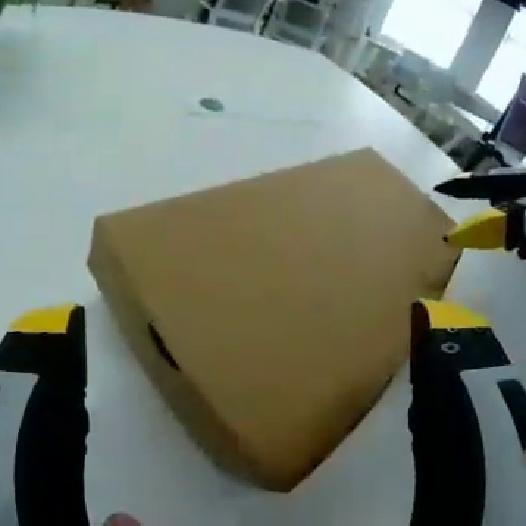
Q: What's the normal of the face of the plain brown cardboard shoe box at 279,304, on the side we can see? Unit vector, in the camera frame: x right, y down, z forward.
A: [0.36, -0.55, -0.75]
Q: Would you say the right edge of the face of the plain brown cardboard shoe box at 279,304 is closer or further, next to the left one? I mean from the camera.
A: Further
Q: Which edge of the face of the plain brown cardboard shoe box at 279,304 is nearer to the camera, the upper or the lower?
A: Lower
